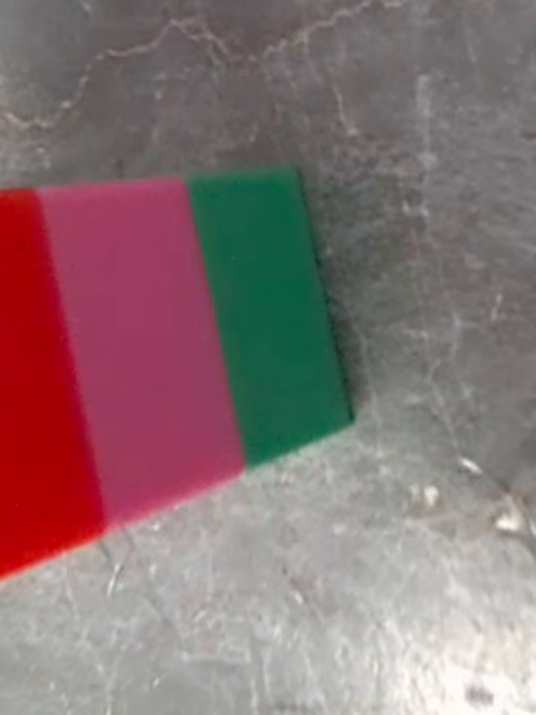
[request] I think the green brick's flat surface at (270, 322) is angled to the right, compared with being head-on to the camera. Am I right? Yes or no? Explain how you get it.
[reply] Normal (right, down, forward): x=0.70, y=-0.15, z=-0.70
Result: Yes
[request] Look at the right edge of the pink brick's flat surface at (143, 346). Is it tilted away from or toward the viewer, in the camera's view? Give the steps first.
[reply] Normal (right, down, forward): x=0.70, y=-0.15, z=-0.70
Result: Away
